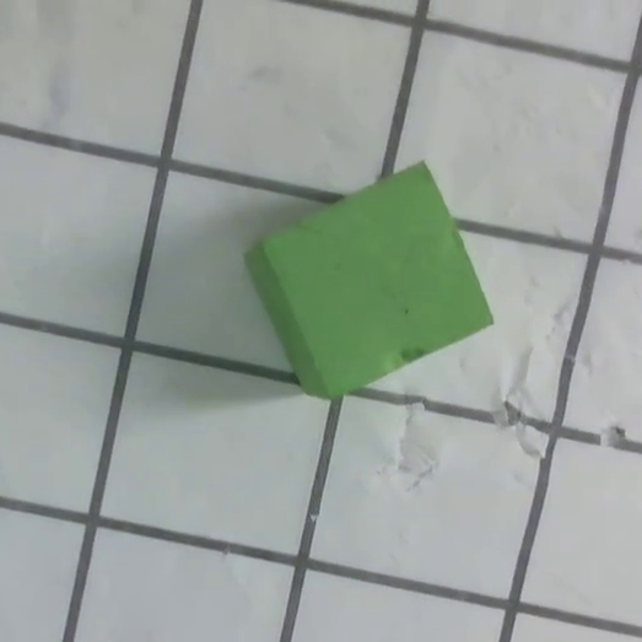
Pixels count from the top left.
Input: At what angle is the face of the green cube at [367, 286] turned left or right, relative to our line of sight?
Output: 12° right
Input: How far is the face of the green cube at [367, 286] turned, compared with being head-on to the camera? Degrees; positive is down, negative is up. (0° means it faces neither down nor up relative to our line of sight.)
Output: -5
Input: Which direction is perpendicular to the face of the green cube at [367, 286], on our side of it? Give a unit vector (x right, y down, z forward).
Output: [0.16, -0.05, -0.99]
